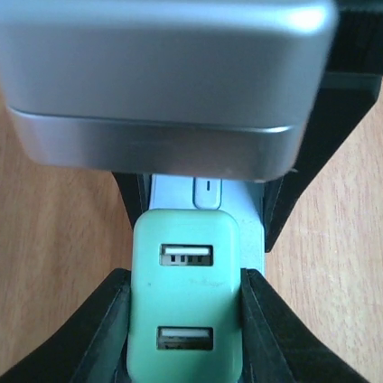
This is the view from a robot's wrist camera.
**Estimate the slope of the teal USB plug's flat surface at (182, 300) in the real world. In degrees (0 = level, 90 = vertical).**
3 degrees.

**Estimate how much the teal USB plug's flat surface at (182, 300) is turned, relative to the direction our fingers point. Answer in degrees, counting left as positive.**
0

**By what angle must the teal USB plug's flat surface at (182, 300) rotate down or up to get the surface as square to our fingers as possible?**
Turn it down by 41 degrees.

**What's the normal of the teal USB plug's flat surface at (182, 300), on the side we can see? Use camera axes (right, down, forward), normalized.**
(0.01, -0.19, -0.98)

